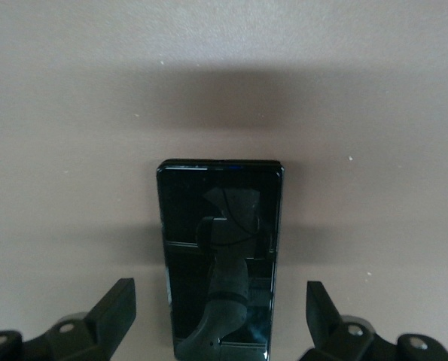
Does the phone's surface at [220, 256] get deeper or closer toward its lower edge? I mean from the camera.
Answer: Deeper
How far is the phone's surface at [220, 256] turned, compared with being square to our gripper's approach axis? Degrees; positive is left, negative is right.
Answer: 2
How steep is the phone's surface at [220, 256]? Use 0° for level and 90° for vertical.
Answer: 2 degrees
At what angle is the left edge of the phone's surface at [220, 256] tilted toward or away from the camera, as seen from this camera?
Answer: 6 degrees away from the camera
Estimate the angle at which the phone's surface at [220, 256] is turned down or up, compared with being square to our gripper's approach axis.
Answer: 14 degrees down
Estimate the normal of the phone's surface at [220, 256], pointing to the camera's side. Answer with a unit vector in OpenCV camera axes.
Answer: x=-0.08, y=0.35, z=-0.93
